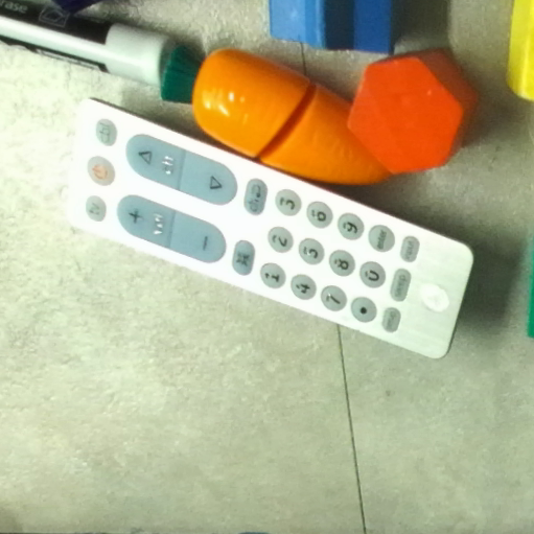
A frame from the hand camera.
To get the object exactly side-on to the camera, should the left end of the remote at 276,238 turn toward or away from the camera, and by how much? Turn it toward the camera by 15 degrees
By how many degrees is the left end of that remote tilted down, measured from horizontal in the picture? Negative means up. -22
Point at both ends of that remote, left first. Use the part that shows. 65,154 and 461,311
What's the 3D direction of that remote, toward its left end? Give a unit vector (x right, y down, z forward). (-0.91, -0.34, 0.25)
